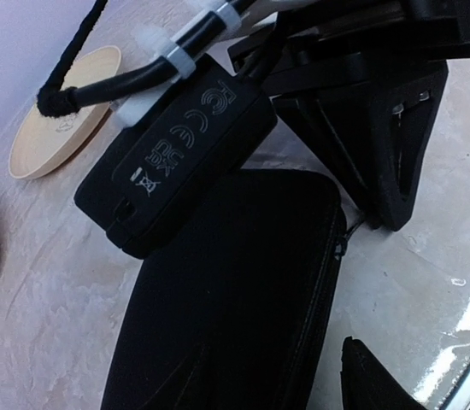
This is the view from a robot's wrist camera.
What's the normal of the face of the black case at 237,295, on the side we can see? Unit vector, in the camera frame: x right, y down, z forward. (-0.41, -0.44, -0.80)
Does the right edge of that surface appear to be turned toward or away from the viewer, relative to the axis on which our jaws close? toward
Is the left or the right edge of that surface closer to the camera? right
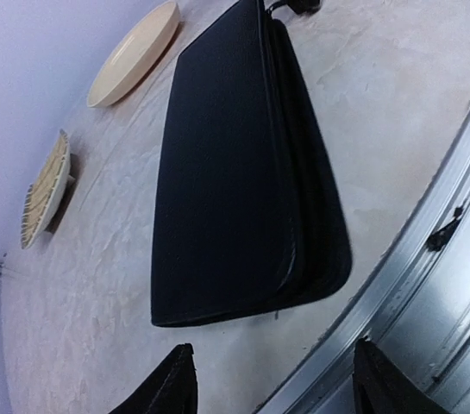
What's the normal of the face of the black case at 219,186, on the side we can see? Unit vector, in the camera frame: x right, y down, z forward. (-0.67, -0.30, -0.68)
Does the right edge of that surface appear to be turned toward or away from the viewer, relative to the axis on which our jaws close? toward
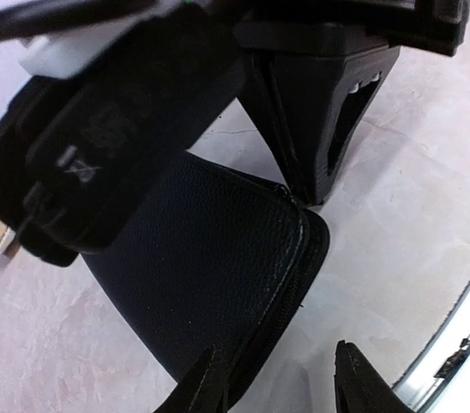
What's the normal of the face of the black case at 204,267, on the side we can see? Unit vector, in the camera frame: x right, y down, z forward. (-0.56, -0.36, -0.75)
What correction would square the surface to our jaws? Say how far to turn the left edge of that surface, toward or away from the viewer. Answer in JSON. {"turn": "toward", "degrees": 26}
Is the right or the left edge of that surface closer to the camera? right
